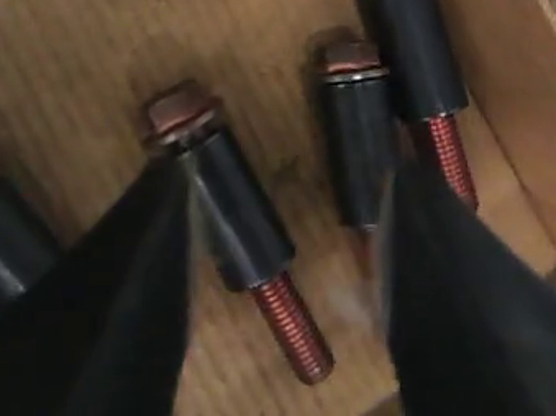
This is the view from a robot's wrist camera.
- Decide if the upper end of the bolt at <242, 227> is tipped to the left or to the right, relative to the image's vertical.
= Left.
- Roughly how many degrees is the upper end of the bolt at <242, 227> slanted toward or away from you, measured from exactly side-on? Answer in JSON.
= {"direction": "toward", "degrees": 16}
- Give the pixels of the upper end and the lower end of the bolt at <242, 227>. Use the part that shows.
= <173, 87> and <318, 382>
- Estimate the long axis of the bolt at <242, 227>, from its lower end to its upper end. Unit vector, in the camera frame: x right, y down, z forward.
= x=-0.44, y=-0.86, z=-0.26
